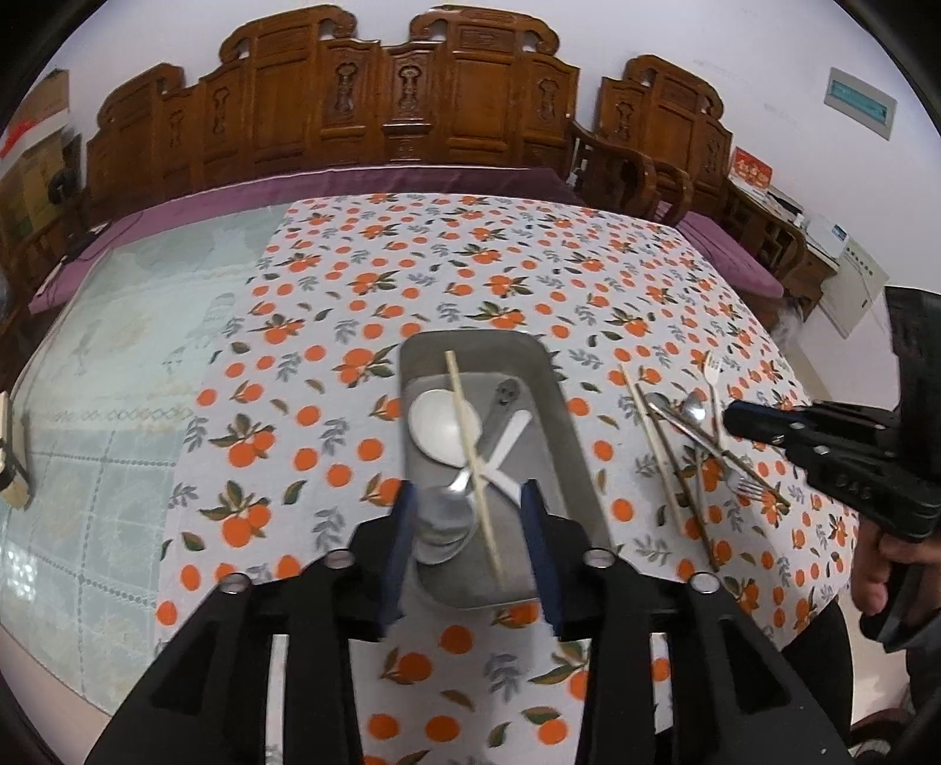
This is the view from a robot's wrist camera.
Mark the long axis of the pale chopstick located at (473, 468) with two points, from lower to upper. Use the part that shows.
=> (500, 585) and (447, 350)
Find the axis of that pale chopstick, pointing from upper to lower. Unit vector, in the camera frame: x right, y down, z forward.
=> [0.21, 0.88, -0.43]
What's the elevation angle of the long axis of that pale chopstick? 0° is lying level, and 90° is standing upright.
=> 12 degrees
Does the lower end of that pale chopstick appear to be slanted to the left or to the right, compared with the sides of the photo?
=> right
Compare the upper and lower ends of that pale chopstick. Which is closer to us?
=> lower
